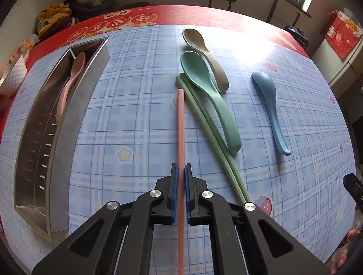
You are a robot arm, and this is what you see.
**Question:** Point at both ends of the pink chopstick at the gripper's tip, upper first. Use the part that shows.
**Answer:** (180,89) and (181,274)

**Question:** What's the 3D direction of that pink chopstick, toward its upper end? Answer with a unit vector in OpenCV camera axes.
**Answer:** [-0.01, -0.94, 0.34]

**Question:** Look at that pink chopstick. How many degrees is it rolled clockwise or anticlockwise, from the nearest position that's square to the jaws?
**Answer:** Anticlockwise by 1 deg.

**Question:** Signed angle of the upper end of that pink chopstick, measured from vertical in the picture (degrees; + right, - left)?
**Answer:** 0

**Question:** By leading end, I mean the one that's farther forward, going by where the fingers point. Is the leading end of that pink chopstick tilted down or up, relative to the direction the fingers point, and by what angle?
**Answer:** Up by 52 deg.

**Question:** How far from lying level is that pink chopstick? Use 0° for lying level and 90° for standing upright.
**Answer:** 1 deg.

